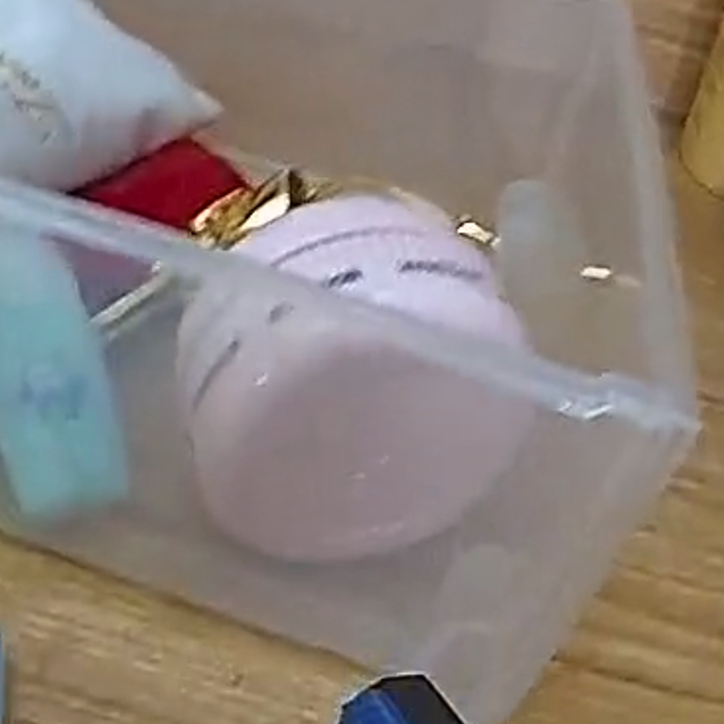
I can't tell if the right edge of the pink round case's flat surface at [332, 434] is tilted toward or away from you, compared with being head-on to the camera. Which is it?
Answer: toward
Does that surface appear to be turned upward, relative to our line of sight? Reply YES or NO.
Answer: NO
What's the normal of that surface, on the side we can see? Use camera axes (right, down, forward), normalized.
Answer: x=-0.22, y=0.65, z=-0.73
